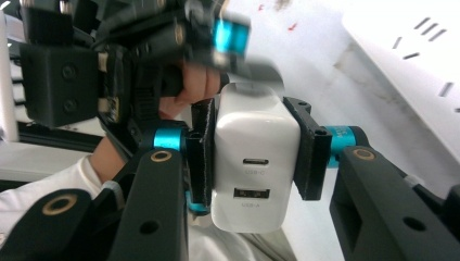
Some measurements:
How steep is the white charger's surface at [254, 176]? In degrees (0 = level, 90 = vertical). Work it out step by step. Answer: Normal (right, down, forward): [-0.01, 0.33, -0.94]
Up: [-0.83, -0.22, -0.51]
Result: 65 degrees.
